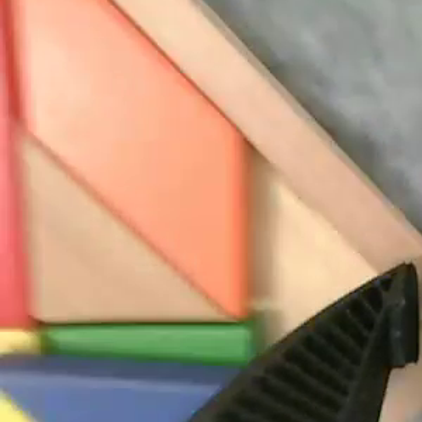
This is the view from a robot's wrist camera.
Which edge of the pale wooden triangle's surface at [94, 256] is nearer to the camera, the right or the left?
Right.

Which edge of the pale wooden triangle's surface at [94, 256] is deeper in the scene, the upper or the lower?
Lower.

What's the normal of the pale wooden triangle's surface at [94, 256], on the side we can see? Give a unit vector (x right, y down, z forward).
[-0.18, 0.25, -0.95]

